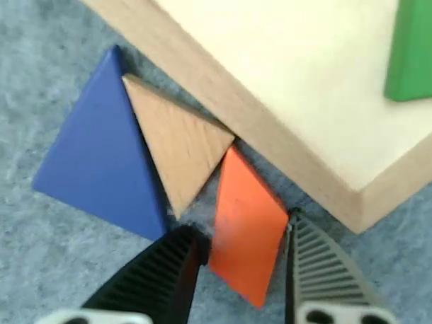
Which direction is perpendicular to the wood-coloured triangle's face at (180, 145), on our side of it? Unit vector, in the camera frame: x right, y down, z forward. [0.04, 0.50, -0.87]
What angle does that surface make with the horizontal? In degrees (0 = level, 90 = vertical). 2 deg
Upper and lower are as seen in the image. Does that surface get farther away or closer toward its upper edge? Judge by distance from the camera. closer
